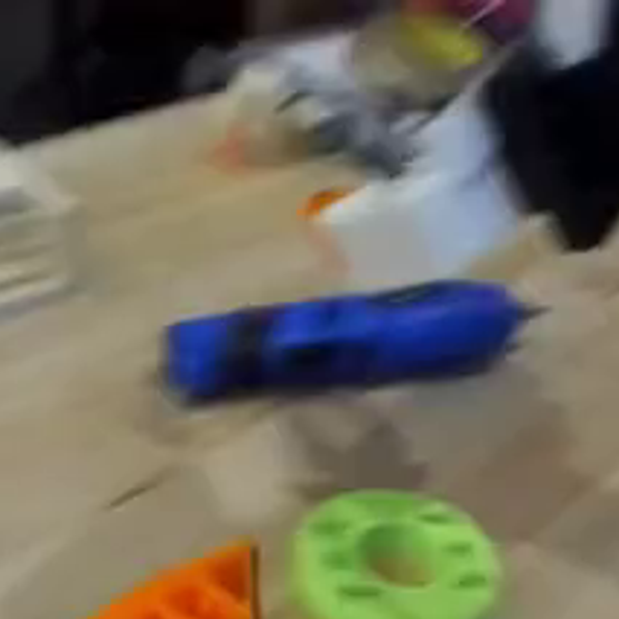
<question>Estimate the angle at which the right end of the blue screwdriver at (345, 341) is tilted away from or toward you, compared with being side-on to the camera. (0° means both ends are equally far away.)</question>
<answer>Away by 23°.</answer>
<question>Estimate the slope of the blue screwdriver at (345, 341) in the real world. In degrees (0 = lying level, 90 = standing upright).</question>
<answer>1°.</answer>
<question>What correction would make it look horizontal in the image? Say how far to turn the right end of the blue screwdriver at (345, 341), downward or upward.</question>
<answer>Turn it down by 6°.</answer>
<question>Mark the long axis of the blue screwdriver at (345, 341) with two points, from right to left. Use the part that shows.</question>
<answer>(534, 322) and (162, 360)</answer>
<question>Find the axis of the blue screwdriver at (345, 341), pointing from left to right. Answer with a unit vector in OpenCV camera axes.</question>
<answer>(0.93, -0.08, 0.36)</answer>
